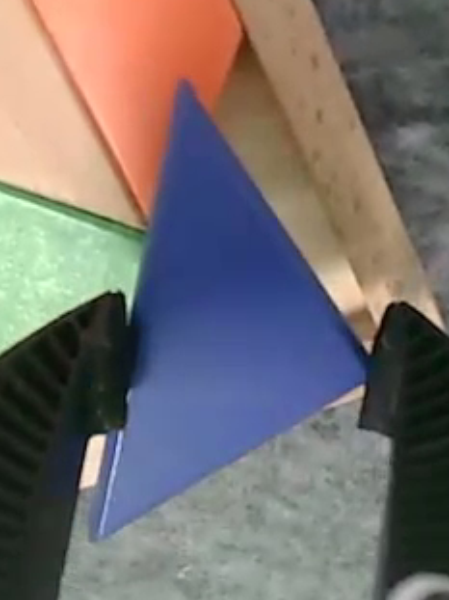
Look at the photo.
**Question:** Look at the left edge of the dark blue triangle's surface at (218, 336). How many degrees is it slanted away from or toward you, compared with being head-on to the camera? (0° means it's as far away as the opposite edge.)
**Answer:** 2° away

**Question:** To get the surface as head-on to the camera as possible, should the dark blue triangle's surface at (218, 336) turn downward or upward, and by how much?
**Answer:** Turn it 28° up

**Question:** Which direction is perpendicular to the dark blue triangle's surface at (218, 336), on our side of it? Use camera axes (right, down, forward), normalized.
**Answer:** (-0.03, 0.44, -0.90)

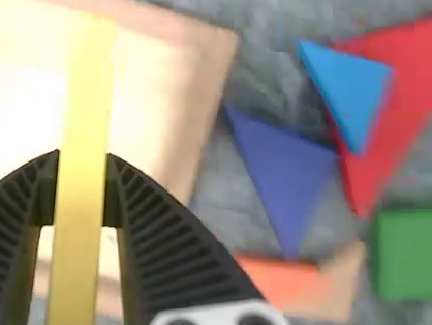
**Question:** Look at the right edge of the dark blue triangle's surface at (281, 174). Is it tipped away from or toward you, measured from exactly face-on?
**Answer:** Away

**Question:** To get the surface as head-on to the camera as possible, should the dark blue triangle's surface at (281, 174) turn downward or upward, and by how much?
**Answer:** Turn it 20° up

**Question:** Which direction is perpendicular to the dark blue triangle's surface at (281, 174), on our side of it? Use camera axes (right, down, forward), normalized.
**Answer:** (0.21, 0.31, -0.93)

